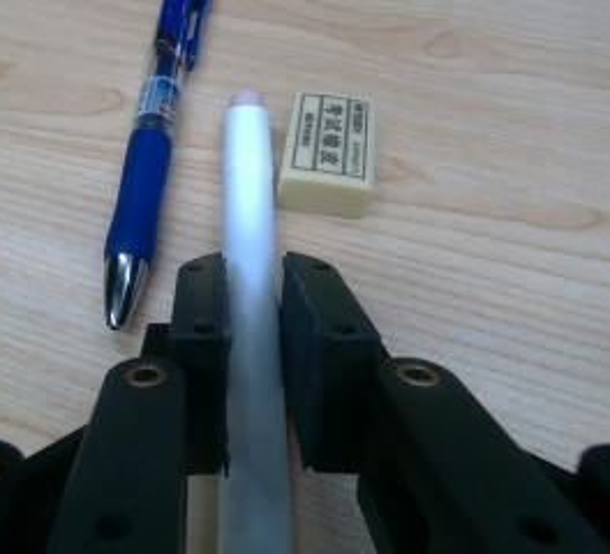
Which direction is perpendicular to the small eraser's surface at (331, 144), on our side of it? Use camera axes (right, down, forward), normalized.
(0.17, -0.48, -0.86)
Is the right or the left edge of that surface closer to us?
Left.
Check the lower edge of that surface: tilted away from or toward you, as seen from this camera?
Toward.
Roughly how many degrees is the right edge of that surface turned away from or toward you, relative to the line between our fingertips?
Toward by 1°.
